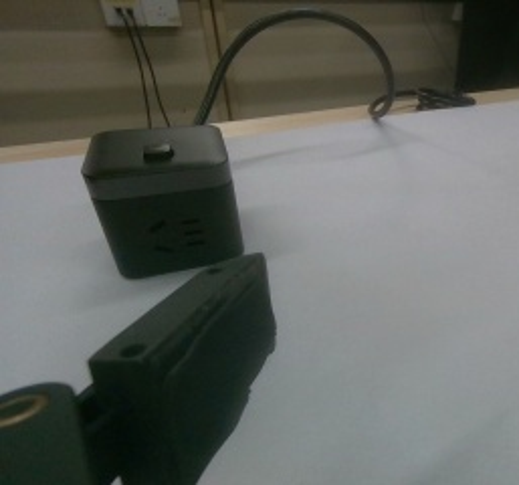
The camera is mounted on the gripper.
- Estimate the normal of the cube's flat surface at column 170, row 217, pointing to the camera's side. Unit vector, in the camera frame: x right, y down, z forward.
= [0.13, 0.51, -0.85]
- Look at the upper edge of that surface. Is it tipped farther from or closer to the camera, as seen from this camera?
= closer
